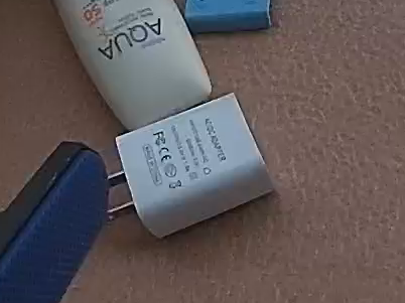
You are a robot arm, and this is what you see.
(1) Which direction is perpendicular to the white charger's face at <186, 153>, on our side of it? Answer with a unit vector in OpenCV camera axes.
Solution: [-0.23, -0.41, -0.88]
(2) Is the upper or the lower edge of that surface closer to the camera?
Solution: the lower edge
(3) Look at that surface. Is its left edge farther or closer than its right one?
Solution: farther
